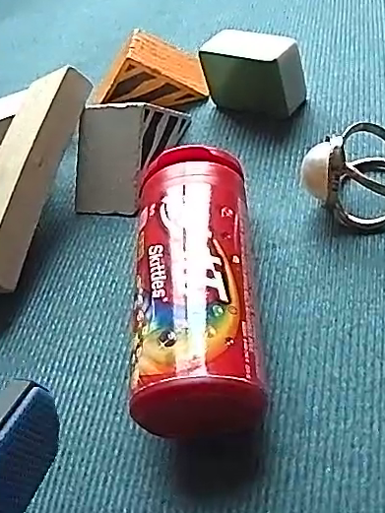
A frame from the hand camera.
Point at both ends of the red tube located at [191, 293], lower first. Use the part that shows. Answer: [198, 439] and [188, 146]
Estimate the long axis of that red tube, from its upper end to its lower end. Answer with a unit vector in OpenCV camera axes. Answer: [0.02, 0.76, -0.65]
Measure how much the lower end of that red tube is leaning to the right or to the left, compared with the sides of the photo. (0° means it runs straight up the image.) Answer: to the right by 2°
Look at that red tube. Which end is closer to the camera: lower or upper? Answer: the lower end
